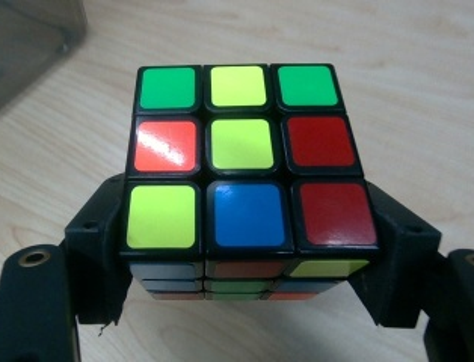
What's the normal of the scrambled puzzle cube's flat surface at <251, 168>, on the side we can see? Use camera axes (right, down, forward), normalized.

(0.07, -0.46, -0.88)

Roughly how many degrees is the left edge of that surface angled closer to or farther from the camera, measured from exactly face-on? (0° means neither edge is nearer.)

closer by 7 deg

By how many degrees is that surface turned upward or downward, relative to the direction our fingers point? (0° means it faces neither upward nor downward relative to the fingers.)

up by 45 deg

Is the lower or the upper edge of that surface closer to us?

lower

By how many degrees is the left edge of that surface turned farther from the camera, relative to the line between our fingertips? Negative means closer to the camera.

2

